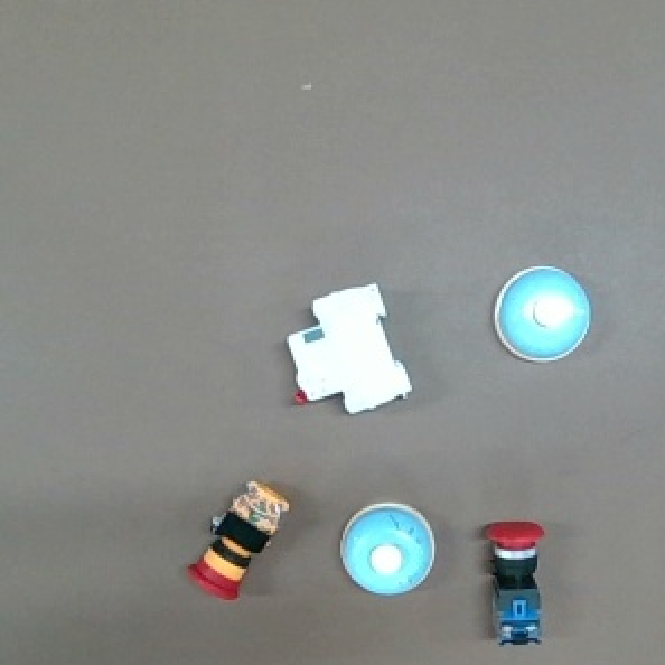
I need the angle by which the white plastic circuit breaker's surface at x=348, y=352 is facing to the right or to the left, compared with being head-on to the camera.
5° left
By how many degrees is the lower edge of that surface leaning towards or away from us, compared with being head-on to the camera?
1° towards
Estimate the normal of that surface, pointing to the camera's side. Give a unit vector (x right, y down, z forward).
(-0.10, -0.04, -0.99)
